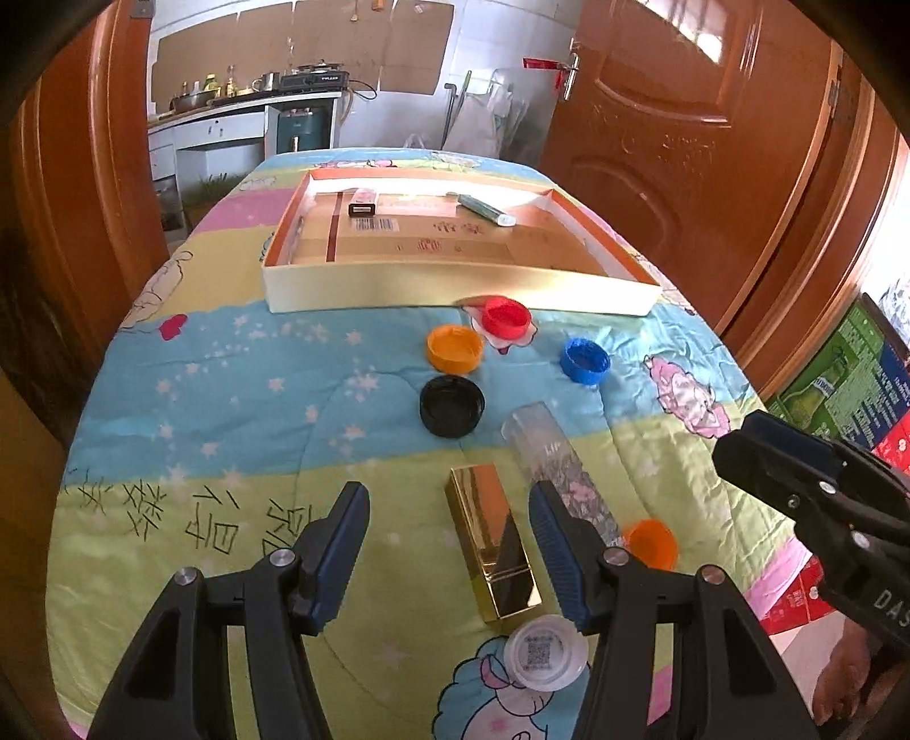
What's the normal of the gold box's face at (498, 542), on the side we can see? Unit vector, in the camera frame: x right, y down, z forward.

[0.16, -0.64, -0.75]

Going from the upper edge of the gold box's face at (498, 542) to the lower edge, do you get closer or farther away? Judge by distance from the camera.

Closer.

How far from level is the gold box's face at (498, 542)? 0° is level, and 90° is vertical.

3°.

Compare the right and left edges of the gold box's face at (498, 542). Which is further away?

Right.

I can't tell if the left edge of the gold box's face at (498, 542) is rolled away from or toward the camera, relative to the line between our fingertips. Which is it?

Toward.

